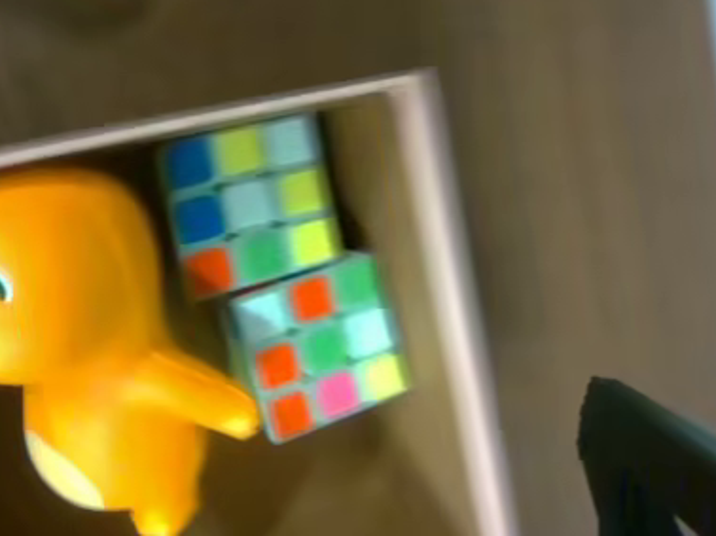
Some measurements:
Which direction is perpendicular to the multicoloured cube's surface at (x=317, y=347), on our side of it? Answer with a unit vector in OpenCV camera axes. x=0.43, y=0.11, z=-0.89
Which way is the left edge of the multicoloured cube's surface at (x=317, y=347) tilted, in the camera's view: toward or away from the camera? Toward.
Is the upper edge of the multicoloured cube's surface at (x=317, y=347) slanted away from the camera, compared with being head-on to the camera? No.
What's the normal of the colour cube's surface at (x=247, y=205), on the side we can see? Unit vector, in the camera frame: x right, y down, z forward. x=0.44, y=0.11, z=-0.89
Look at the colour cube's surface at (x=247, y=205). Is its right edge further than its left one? Yes.
